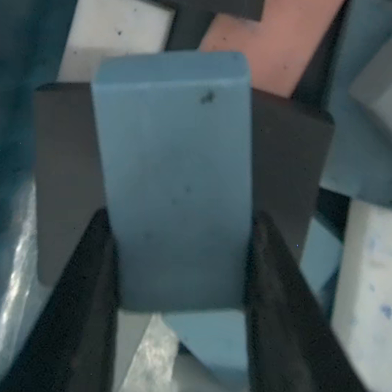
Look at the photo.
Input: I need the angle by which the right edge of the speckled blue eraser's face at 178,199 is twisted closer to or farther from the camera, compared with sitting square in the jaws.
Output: 0 degrees.
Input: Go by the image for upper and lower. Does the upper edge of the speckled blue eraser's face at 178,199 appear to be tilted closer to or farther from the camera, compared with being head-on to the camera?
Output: Closer to the camera.
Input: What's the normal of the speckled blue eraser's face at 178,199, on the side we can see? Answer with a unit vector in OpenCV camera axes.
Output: (0.00, 0.68, -0.74)
